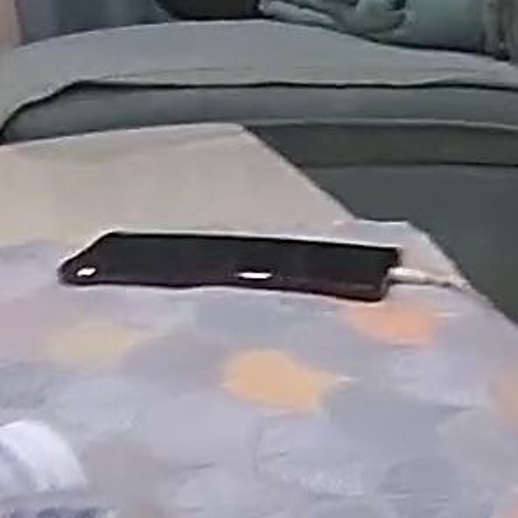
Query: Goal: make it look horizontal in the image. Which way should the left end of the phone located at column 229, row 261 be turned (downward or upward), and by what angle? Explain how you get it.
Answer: Ends: left column 59, row 259; right column 399, row 274
Result: Turn it down by 3 deg.
